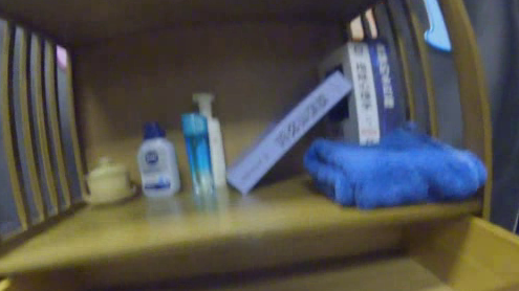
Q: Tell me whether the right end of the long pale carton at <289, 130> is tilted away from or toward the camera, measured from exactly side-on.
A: away from the camera
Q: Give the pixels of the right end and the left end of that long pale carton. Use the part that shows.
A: <347, 74> and <234, 188>
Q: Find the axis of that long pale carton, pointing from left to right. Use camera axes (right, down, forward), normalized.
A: [0.63, -0.77, 0.09]
